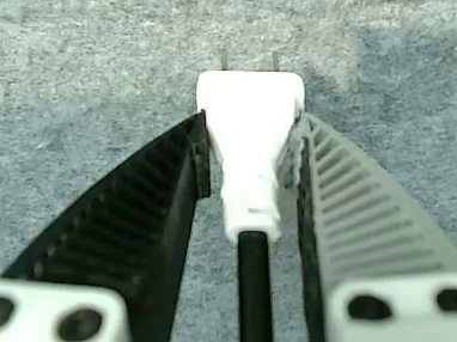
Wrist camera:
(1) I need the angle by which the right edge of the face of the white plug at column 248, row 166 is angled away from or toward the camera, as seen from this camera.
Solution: 4 degrees toward the camera
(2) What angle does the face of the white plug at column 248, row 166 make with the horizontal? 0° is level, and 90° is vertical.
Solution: 68 degrees
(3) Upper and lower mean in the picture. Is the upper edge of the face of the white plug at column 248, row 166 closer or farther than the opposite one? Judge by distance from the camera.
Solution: farther
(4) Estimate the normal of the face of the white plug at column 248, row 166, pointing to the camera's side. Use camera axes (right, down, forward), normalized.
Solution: (-0.09, -0.57, -0.82)
